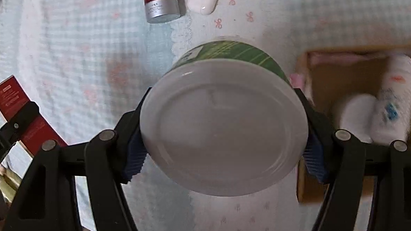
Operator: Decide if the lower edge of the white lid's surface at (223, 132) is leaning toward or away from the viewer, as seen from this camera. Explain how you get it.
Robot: Normal (right, down, forward): x=-0.18, y=0.47, z=-0.86
Result: Away from the viewer
